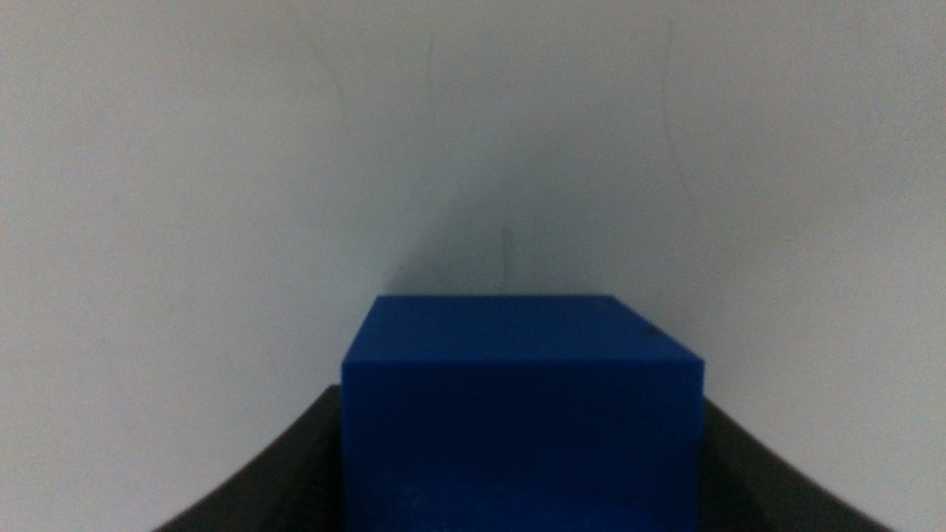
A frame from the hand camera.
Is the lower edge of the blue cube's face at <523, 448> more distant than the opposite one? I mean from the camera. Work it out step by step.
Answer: Normal (right, down, forward): [0.02, 0.11, -0.99]
Result: Yes.
